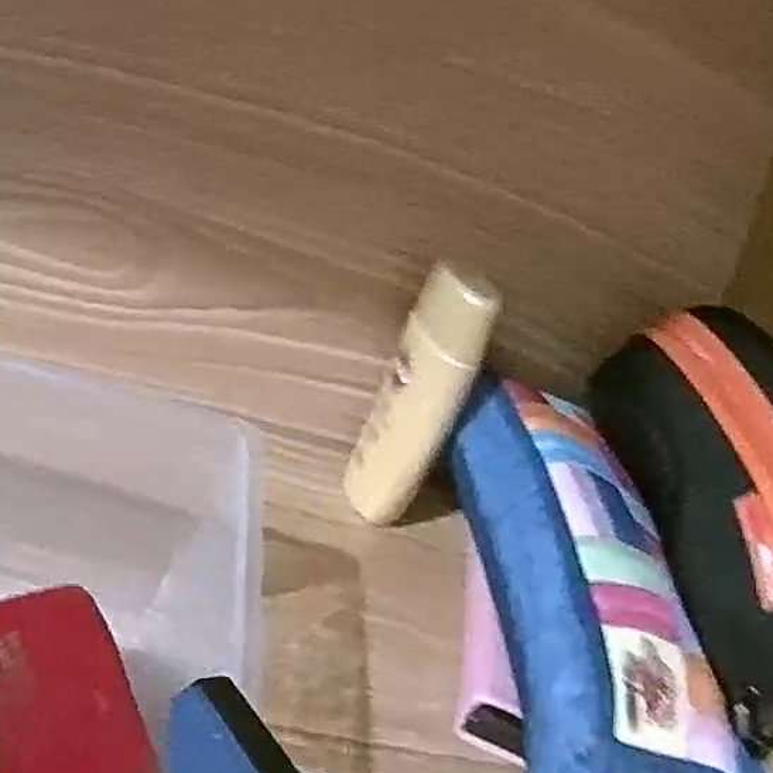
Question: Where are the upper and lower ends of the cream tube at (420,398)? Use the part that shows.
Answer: (473,275) and (360,519)

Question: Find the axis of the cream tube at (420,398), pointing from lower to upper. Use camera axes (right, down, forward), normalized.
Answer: x=0.39, y=-0.81, z=-0.44

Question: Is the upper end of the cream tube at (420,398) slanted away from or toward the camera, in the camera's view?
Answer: toward the camera

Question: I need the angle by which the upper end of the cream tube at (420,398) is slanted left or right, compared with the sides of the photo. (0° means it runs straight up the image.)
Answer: right by 25°

